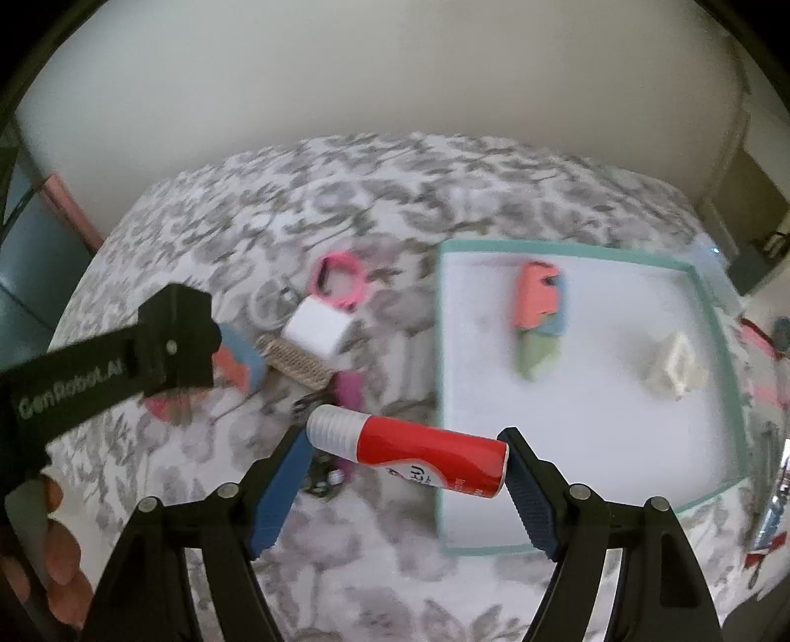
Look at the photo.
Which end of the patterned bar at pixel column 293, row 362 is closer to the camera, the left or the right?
right
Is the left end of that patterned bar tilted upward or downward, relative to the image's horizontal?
up
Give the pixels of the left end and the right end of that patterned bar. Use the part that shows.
column 257, row 339 and column 329, row 384
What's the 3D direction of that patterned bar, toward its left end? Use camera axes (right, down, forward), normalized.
(-0.85, -0.38, 0.36)
